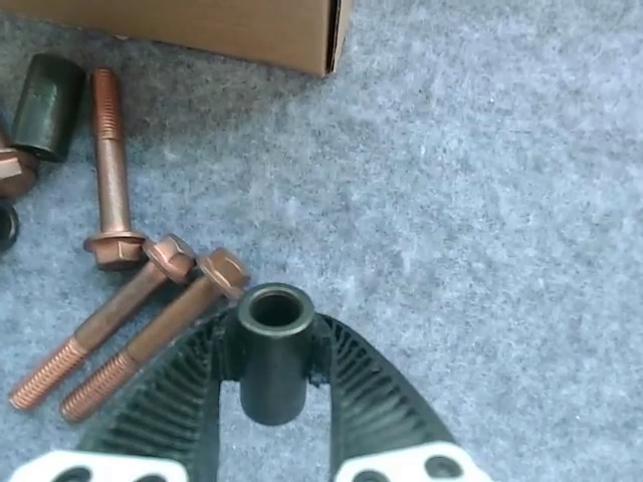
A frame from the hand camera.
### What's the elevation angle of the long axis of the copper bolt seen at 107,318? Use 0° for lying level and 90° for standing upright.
7 degrees

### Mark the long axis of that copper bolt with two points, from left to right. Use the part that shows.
15,407 and 186,244

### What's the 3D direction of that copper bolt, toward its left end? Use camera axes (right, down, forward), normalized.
[-0.72, 0.69, 0.00]

